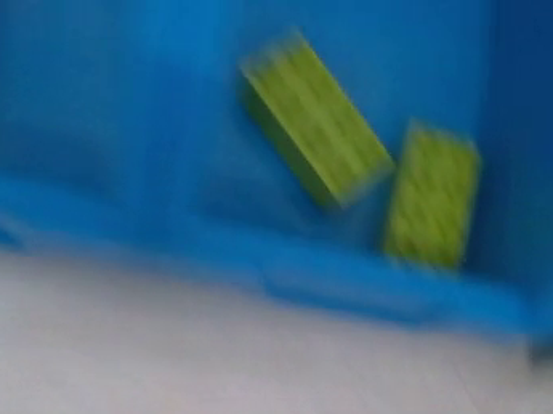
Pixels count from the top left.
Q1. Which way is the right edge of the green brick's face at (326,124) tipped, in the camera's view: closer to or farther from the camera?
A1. farther

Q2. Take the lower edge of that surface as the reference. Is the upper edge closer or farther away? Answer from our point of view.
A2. farther away

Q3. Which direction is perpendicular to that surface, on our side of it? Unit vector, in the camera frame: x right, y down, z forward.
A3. x=0.18, y=-0.33, z=-0.93

